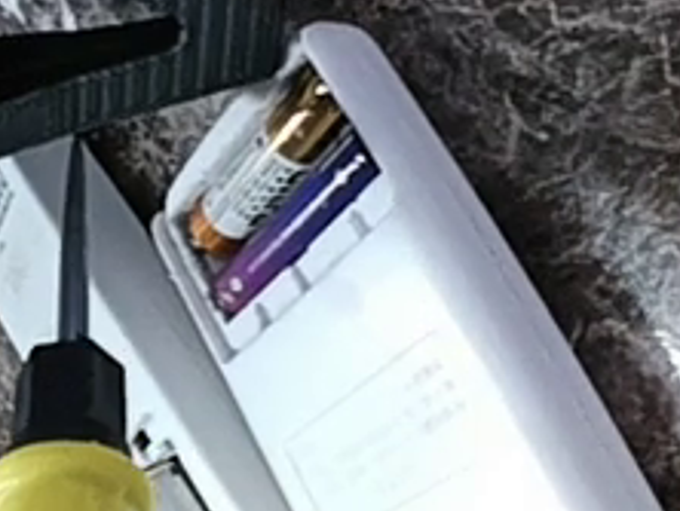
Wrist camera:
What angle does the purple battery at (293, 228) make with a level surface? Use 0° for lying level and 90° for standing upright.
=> 2°
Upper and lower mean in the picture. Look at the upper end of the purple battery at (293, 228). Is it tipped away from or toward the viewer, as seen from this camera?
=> Toward
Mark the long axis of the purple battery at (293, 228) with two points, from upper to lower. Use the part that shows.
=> (367, 149) and (217, 306)
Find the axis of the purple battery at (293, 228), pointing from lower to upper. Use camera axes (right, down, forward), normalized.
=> x=0.56, y=-0.54, z=-0.62
